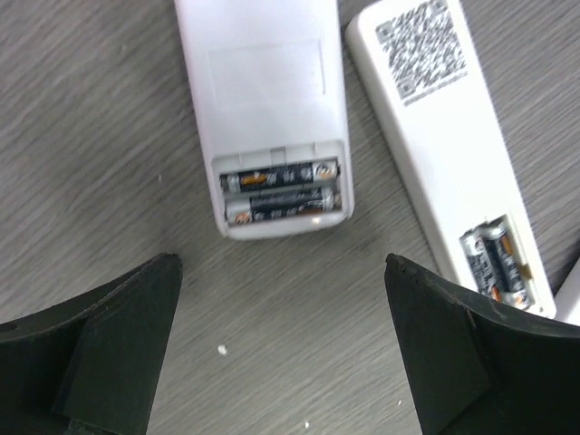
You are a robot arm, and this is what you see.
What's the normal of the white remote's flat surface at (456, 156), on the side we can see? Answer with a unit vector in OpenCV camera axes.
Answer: (0.09, 0.29, -0.95)
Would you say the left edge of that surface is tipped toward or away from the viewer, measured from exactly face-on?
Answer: Toward
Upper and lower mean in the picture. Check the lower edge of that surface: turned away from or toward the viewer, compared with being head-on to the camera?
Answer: Away
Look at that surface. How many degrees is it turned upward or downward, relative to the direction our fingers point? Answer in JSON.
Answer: {"direction": "up", "degrees": 33}
